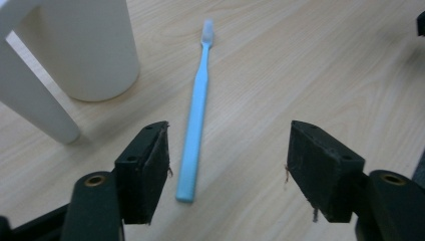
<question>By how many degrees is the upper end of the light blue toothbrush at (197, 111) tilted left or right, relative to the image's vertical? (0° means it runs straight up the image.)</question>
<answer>right by 8 degrees</answer>
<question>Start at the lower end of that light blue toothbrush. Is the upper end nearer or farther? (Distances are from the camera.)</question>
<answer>farther</answer>
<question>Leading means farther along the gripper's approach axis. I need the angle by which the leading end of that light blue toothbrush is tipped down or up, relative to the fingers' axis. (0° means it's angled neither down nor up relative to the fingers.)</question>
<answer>up by 39 degrees</answer>
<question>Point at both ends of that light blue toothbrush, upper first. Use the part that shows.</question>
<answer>(210, 19) and (183, 202)</answer>
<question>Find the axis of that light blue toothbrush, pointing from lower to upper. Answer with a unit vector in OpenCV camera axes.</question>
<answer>(0.08, -0.83, 0.55)</answer>
